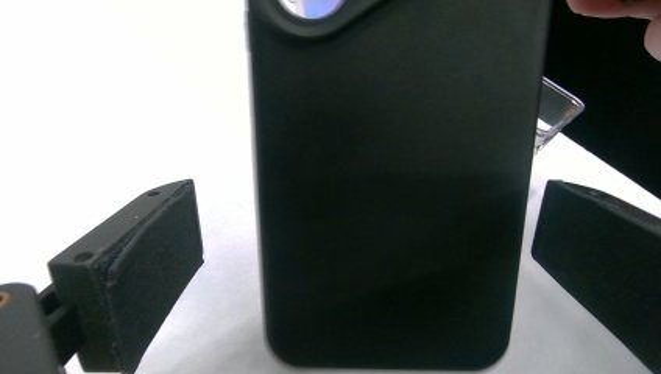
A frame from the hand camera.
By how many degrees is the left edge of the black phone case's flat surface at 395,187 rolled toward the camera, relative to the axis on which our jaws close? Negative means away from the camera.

2

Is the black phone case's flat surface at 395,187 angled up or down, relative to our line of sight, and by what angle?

14° down

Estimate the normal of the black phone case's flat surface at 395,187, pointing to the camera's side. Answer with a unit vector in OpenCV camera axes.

x=0.04, y=0.24, z=-0.97

